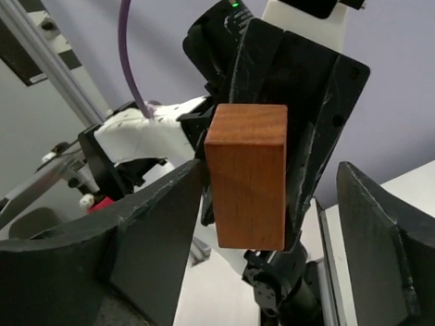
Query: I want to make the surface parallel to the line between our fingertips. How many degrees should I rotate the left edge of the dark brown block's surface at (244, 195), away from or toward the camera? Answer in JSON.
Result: {"turn": "none", "degrees": 0}
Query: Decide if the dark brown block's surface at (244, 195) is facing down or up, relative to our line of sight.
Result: Down
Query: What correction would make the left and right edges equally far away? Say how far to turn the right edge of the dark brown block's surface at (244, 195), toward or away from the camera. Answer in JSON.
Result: {"turn": "away", "degrees": 7}
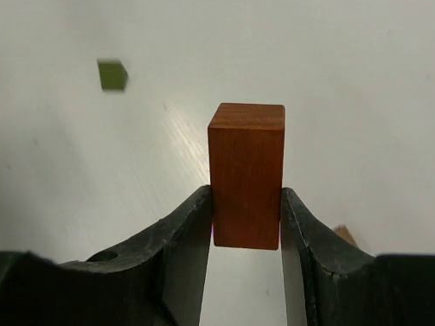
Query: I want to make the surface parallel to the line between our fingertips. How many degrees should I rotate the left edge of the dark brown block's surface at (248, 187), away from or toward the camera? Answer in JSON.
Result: {"turn": "toward", "degrees": 2}
